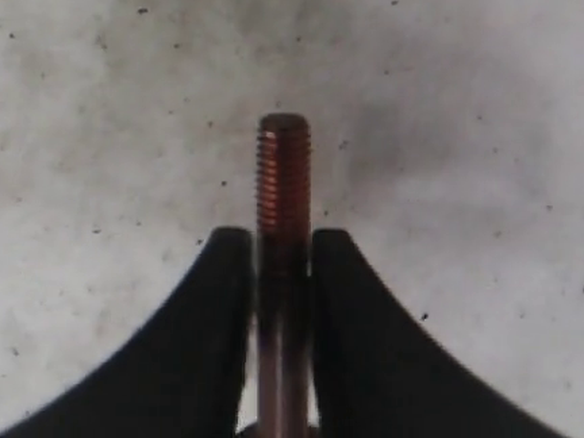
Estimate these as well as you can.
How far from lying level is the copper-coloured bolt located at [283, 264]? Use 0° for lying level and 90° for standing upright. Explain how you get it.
Ends: upper [284, 114]; lower [283, 437]
Axis, lower to upper (right, down, forward): (0.01, -0.96, -0.26)
Up: (-0.13, 0.39, -0.91)
Result: 8 degrees

